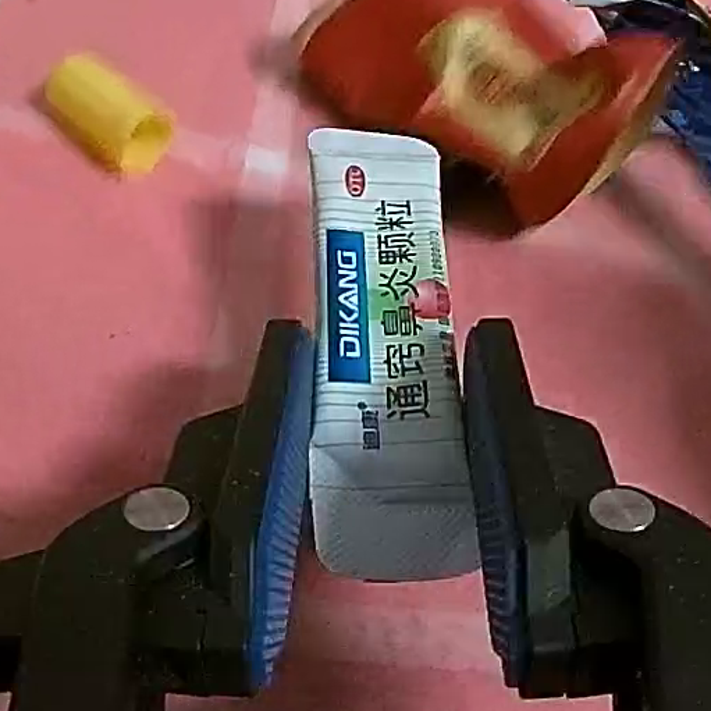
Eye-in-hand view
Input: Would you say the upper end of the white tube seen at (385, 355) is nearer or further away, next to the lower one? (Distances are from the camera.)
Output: Further away
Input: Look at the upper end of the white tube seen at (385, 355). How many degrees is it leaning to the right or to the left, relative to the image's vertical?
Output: To the left by 2 degrees
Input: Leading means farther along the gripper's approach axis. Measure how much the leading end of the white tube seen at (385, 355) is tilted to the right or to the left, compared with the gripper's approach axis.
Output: To the left by 2 degrees
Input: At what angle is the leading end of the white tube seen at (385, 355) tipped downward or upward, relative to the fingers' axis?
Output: Upward by 31 degrees
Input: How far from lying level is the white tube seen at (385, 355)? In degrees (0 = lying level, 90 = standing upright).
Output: 8 degrees
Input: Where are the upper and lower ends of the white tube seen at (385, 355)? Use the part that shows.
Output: (375, 128) and (394, 580)
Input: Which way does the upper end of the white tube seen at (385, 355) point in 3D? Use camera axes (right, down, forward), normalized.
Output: [-0.02, -0.88, 0.47]
